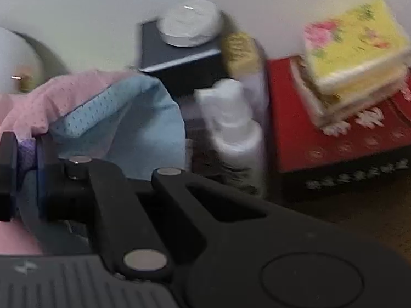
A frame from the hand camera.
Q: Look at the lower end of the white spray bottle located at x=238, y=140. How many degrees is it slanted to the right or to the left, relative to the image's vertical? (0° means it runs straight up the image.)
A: 17 degrees right
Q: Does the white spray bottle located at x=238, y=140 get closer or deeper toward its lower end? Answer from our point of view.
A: deeper
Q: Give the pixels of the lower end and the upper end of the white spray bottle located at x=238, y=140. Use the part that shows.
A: x=255, y=200 and x=218, y=81
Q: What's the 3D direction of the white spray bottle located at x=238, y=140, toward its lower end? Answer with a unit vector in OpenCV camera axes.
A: [0.29, 0.71, 0.64]
